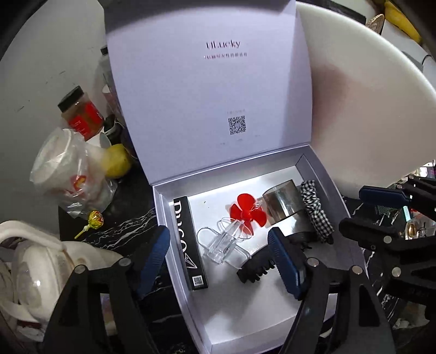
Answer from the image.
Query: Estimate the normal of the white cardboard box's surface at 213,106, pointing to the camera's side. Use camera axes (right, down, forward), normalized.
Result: [0.25, 0.50, -0.83]
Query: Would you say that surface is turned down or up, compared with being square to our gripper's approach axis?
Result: down
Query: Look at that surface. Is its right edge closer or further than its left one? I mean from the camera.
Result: further
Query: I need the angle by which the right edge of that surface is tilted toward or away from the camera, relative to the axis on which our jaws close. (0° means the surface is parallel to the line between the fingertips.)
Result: away from the camera by 14°
